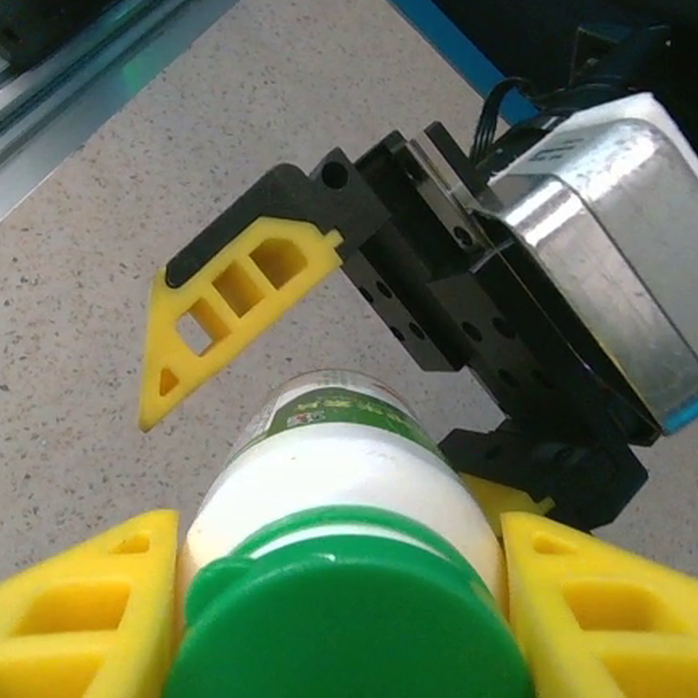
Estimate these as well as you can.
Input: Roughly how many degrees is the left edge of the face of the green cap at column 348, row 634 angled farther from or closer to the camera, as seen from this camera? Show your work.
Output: Normal (right, down, forward): [0.05, 0.01, -1.00]
Result: Closer by 3°
